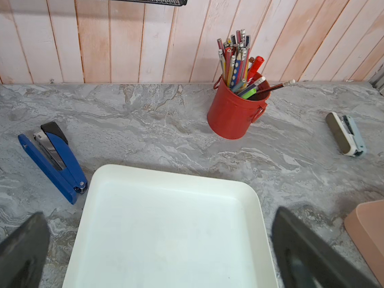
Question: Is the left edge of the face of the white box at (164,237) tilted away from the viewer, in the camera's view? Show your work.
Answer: Normal (right, down, forward): x=0.23, y=-0.53, z=-0.81
Result: nope

